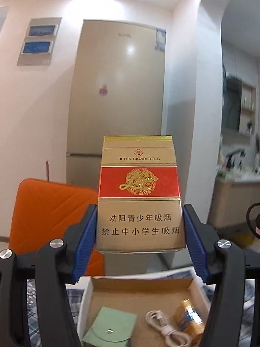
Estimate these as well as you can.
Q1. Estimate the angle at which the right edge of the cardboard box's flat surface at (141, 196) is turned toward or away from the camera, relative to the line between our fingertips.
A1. 1 degree away

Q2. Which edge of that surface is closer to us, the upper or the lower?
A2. lower

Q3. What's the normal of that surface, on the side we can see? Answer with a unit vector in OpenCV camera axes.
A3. [-0.02, -0.45, -0.89]

